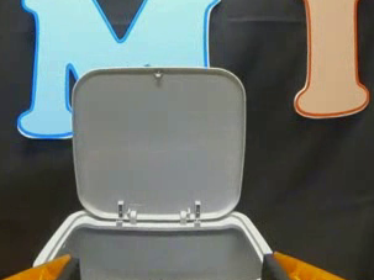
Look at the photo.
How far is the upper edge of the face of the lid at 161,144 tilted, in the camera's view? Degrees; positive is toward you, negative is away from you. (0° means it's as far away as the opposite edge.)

18

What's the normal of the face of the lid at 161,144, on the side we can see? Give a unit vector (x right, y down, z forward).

x=0.03, y=0.30, z=-0.95

